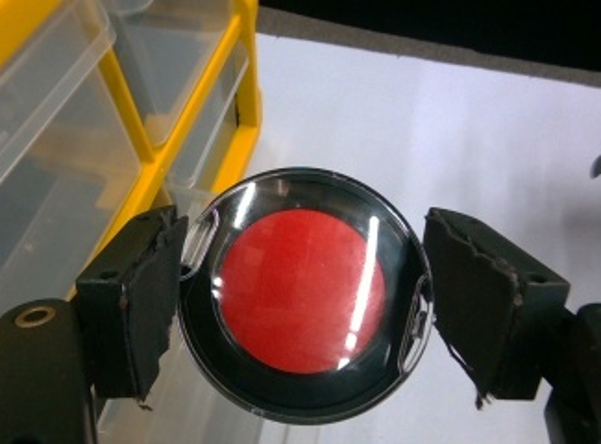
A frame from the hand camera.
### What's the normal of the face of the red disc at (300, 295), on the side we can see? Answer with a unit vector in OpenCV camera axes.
(0.08, -0.39, -0.92)

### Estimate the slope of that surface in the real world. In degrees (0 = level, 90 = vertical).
8°

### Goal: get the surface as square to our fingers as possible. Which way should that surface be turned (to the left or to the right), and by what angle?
0°

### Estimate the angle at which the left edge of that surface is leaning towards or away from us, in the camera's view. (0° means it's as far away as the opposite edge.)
5° towards us

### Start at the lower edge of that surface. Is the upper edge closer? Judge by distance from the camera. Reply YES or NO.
NO

